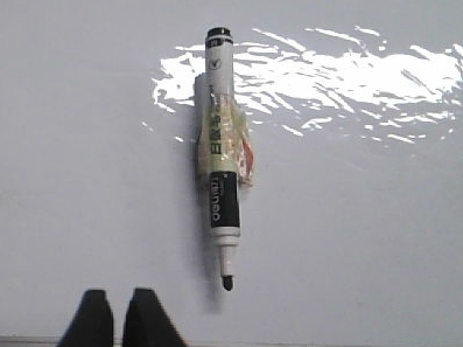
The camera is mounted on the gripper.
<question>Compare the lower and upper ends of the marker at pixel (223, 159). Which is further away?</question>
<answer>Upper</answer>
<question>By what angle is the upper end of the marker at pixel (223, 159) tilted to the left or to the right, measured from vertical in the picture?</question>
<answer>2° left</answer>
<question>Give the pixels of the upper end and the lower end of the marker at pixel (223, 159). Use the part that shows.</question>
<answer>(219, 27) and (228, 290)</answer>
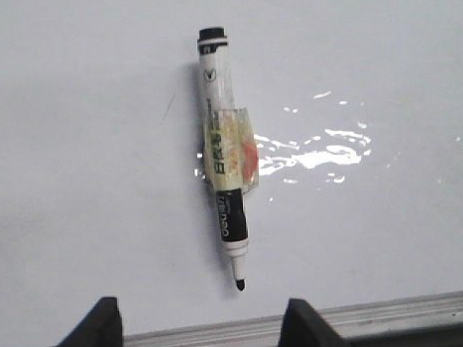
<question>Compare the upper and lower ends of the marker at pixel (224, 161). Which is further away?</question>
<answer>Lower</answer>
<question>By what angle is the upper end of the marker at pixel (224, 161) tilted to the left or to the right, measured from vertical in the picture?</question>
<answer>7° left</answer>
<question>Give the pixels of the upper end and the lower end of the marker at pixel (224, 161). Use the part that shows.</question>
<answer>(207, 28) and (241, 290)</answer>
